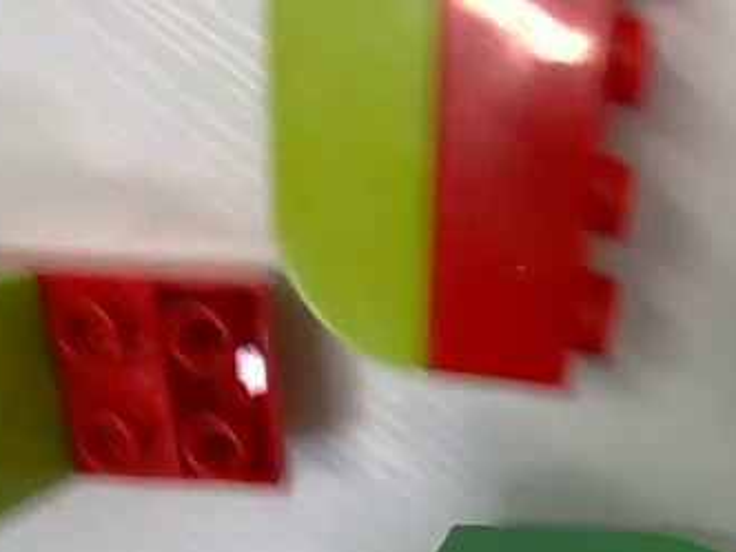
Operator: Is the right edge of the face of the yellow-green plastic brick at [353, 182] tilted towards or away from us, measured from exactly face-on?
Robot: towards us
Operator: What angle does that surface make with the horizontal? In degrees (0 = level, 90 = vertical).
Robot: 0°
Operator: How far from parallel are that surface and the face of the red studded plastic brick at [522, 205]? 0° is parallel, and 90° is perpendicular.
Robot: 2°
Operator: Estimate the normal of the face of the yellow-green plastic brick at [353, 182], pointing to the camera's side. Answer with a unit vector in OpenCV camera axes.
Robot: x=-0.30, y=0.14, z=-0.94
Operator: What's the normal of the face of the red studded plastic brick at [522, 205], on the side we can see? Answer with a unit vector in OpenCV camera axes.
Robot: x=-0.26, y=0.14, z=-0.95
